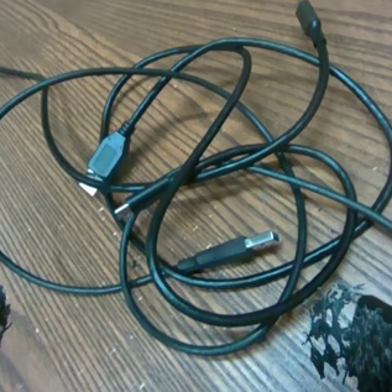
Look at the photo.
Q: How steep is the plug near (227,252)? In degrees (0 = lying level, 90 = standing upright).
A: 2 degrees.
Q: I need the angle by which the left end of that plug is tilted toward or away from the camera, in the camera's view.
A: Away by 12 degrees.
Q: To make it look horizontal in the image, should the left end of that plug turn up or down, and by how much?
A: Turn it up by 18 degrees.
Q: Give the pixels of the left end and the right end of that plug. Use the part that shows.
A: (177,269) and (277,235)
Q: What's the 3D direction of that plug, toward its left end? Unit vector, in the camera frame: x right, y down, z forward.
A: [-0.91, 0.34, 0.22]
